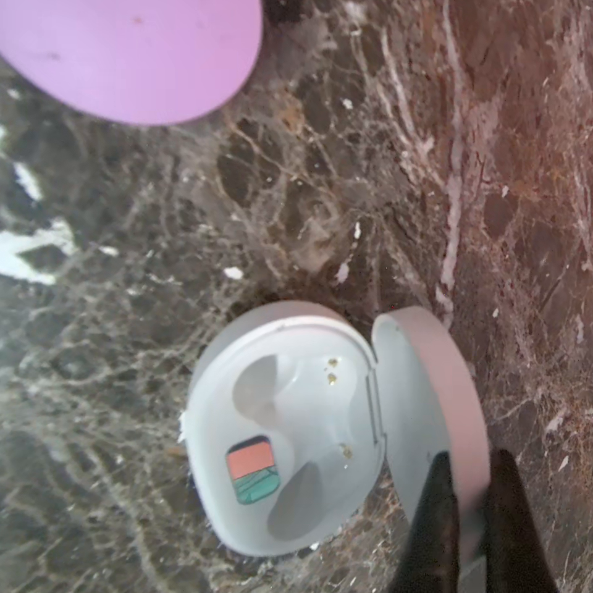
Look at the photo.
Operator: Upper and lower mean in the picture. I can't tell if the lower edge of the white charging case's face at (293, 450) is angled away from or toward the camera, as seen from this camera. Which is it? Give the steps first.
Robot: Normal (right, down, forward): x=0.23, y=0.34, z=-0.91
Result: Away from the camera
